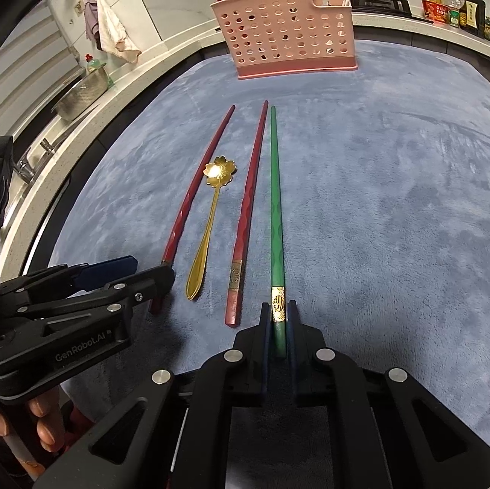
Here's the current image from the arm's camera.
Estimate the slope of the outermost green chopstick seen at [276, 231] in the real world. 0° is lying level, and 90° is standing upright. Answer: 1°
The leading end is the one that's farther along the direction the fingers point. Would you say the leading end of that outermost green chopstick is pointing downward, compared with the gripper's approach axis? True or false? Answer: false
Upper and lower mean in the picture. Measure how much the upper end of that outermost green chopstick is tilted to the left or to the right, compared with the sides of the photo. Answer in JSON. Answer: {"direction": "left", "degrees": 2}
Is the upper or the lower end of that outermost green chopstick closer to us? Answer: lower
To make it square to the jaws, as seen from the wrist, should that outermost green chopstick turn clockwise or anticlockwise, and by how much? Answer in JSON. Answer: {"turn": "clockwise", "degrees": 2}
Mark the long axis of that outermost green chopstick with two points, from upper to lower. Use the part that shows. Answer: [273, 105] and [280, 358]
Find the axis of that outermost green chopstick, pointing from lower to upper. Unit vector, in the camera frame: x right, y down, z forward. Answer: (0.04, -0.87, 0.49)
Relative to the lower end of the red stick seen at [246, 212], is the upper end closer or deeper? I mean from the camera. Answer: deeper
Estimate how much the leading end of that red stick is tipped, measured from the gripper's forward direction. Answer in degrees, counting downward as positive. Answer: -48
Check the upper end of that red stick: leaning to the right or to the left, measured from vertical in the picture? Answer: right
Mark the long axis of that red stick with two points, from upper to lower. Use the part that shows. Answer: [266, 100] and [232, 327]
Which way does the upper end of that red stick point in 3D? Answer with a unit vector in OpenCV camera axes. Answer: (0.11, -0.88, 0.47)
